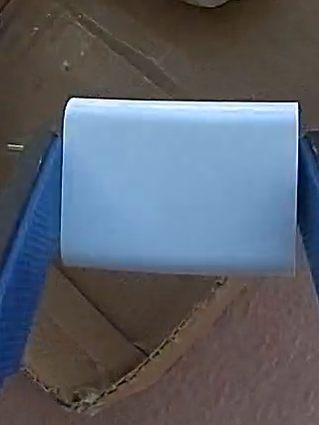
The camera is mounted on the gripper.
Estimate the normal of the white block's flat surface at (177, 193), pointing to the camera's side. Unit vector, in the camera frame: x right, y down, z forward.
x=-0.15, y=0.10, z=-0.98
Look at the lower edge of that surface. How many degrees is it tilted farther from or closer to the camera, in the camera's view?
4° farther from the camera
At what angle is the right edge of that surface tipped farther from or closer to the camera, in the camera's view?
7° closer to the camera
